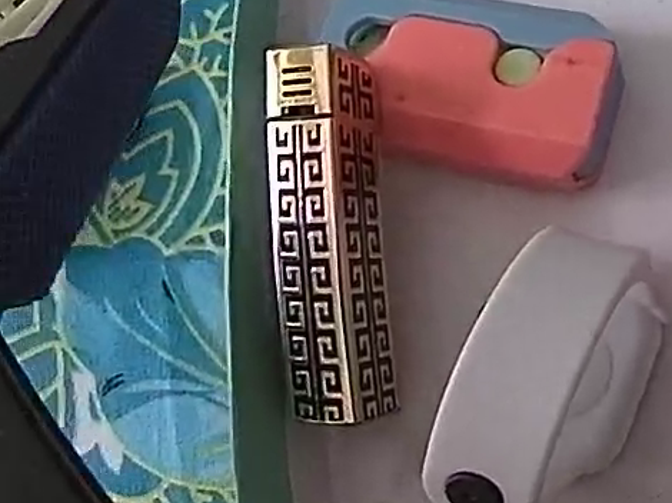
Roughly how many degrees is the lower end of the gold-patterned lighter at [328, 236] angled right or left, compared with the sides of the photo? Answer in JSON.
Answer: {"direction": "right", "degrees": 2}
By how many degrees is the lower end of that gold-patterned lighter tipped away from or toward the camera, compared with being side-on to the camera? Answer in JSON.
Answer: {"direction": "toward", "degrees": 2}
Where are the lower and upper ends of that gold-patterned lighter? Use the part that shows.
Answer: [337, 423] and [327, 44]
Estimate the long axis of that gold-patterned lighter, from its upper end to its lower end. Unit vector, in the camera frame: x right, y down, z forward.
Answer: x=0.00, y=1.00, z=-0.01
